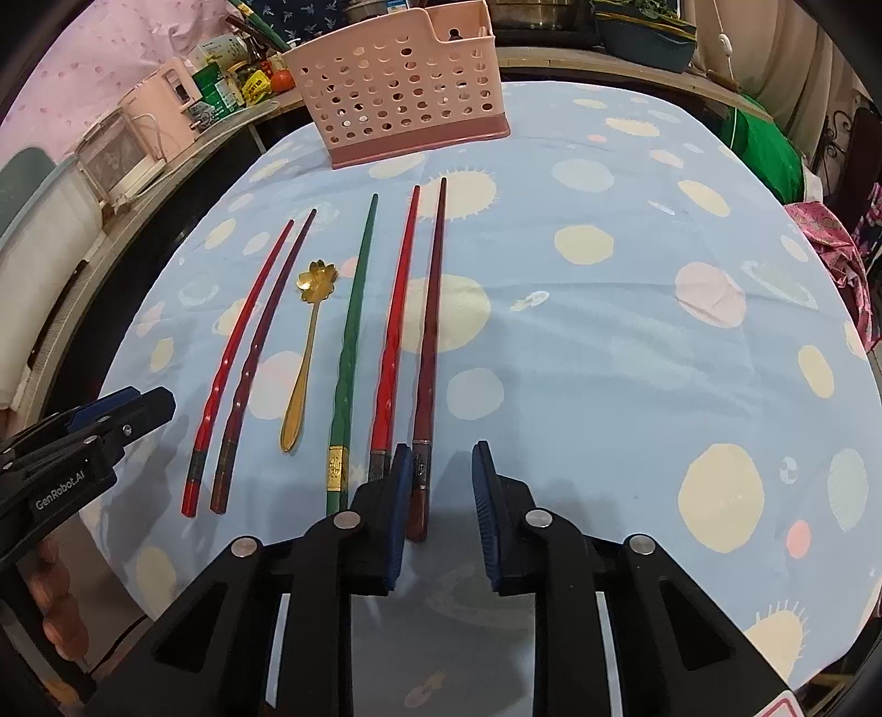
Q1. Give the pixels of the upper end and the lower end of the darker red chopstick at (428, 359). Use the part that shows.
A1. (443, 177) and (417, 541)

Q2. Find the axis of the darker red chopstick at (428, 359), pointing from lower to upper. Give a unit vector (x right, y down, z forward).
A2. [0.04, -0.85, 0.52]

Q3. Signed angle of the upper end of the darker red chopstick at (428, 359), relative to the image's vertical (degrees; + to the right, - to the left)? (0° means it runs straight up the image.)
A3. 4

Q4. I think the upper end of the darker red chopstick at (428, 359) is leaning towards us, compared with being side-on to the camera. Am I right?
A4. No

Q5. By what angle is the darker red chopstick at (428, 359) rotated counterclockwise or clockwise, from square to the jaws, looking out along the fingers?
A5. 3 degrees clockwise

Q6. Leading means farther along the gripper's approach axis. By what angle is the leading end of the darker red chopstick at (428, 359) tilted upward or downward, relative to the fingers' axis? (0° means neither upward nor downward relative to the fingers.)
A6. 46 degrees upward

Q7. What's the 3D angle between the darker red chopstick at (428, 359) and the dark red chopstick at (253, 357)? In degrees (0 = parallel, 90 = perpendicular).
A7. 1 degree

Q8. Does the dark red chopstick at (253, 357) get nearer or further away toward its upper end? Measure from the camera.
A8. Further away

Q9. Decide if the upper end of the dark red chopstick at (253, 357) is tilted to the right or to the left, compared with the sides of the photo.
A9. To the right

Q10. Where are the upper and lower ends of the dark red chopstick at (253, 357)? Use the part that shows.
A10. (315, 209) and (217, 513)

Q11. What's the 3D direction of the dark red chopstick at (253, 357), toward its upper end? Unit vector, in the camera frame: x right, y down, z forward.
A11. [0.03, -0.85, 0.52]

